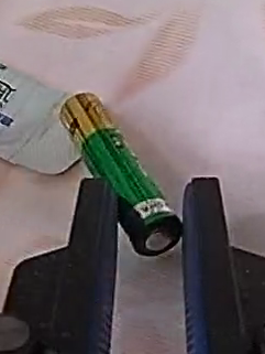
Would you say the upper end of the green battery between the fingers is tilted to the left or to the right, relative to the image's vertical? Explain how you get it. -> Ends: upper column 72, row 95; lower column 169, row 249
Result: left
